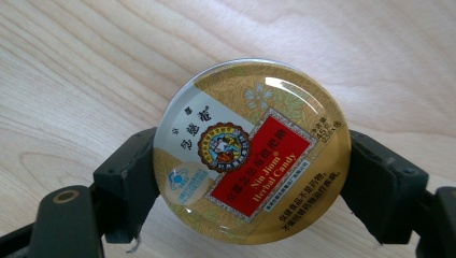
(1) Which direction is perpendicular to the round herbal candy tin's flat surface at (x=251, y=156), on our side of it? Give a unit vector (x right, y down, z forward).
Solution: (0.01, 0.29, -0.96)
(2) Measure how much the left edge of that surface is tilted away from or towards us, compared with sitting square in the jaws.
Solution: 0 degrees
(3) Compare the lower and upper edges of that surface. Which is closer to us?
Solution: the upper edge
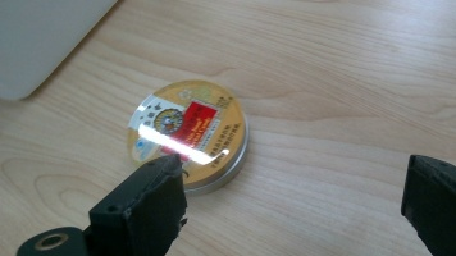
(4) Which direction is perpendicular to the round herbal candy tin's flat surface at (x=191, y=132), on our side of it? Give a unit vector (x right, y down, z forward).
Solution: (-0.18, -0.49, -0.85)
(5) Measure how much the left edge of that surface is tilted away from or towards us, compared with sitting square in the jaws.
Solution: away from us by 3 degrees
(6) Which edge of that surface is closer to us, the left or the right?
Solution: the right edge
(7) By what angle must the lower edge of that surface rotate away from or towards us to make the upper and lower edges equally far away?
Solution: turn it away from us by 30 degrees
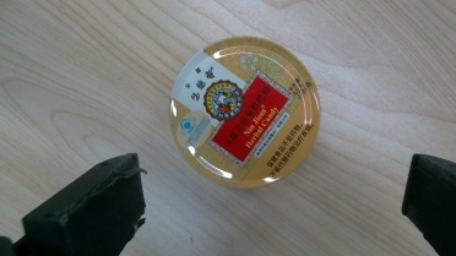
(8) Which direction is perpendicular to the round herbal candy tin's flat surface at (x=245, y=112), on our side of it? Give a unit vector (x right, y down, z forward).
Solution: (-0.08, 0.09, -0.99)
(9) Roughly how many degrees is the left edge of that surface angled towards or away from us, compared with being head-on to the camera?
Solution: away from us by 1 degree
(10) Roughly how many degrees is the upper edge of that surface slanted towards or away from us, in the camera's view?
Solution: towards us by 2 degrees
